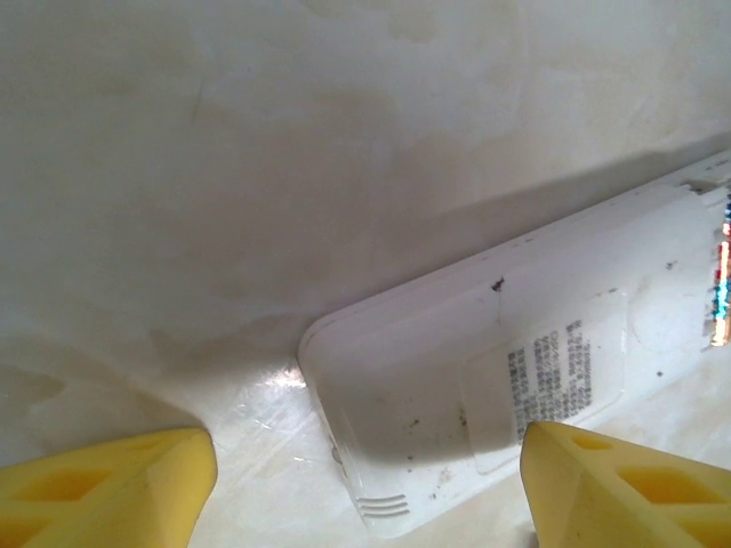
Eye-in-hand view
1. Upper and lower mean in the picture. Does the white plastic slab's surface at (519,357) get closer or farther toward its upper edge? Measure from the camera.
Closer.
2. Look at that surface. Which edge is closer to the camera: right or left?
Left.
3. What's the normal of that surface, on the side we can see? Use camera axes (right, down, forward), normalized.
[0.36, 0.30, -0.88]
